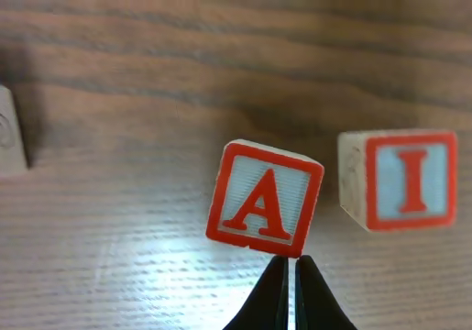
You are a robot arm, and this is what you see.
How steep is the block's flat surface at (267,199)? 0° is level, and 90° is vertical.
3°.
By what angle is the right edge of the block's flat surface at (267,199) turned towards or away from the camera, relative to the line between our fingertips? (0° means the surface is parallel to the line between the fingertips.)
Away from the camera by 3°.
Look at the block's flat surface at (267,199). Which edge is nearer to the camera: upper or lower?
The upper edge.
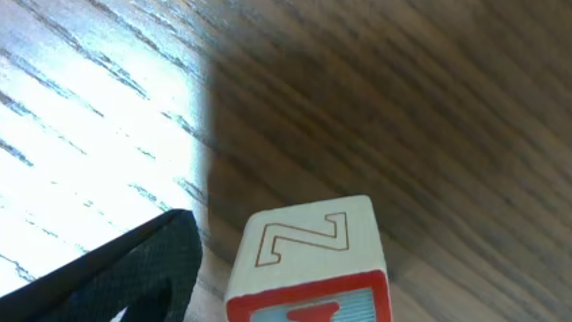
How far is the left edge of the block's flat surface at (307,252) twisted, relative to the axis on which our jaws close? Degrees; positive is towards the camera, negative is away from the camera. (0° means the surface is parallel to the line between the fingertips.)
-6
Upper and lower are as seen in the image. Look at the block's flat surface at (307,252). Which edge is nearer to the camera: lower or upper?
The lower edge.
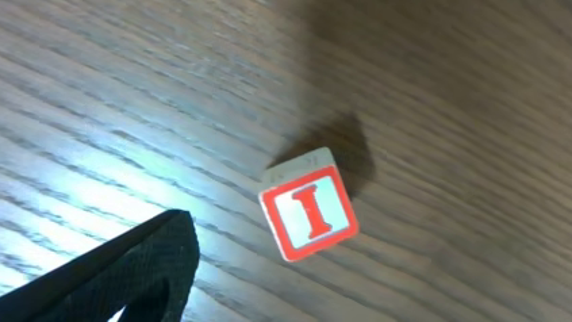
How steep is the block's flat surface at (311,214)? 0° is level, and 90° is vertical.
0°.
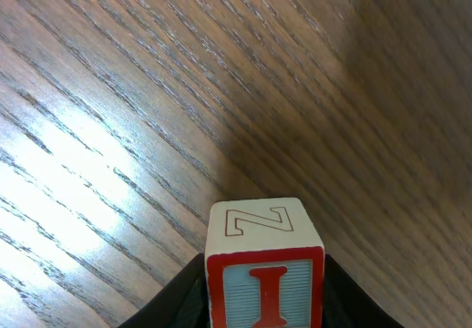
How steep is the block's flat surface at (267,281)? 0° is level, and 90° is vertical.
3°.
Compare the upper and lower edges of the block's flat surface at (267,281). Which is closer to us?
The upper edge.
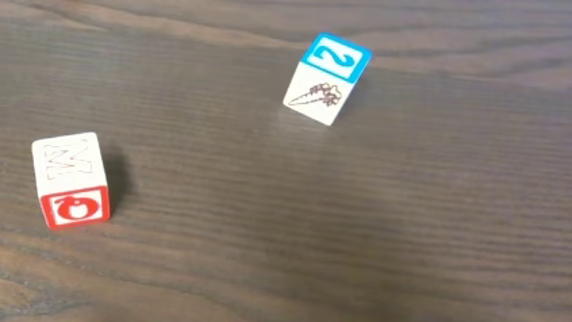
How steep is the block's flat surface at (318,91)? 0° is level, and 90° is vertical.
87°.
